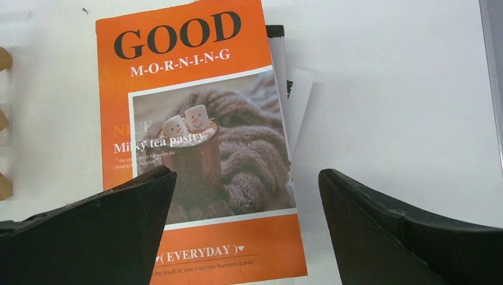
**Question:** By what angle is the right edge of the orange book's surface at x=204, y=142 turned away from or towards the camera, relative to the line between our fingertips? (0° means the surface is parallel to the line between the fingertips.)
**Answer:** 6 deg towards.

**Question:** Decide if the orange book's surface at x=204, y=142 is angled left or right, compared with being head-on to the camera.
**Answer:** Left.

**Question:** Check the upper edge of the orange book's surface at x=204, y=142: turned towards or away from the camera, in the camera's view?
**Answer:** Away.

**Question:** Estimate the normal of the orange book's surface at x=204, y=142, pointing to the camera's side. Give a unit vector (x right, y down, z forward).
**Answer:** (-0.09, -0.16, -0.98)

